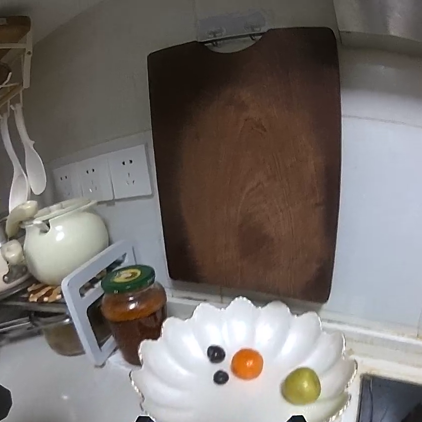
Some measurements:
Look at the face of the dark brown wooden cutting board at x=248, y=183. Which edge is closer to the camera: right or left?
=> Right.
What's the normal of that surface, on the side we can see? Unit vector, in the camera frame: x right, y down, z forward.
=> (-0.44, 0.21, -0.87)
